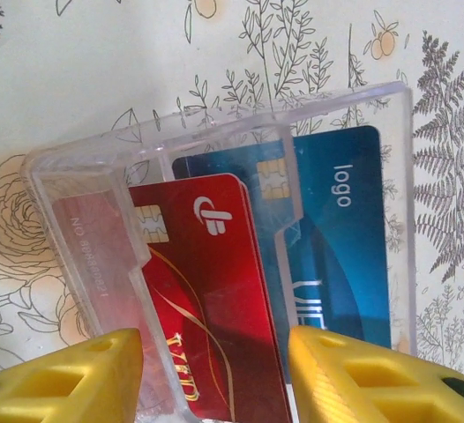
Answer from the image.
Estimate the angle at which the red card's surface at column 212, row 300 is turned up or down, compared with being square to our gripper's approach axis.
4 deg up.

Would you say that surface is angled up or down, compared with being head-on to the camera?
Down.

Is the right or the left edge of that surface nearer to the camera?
Right.

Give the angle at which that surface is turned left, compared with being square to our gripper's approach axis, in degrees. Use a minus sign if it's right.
19

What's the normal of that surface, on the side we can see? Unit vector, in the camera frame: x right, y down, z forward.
x=-0.27, y=0.35, z=-0.90

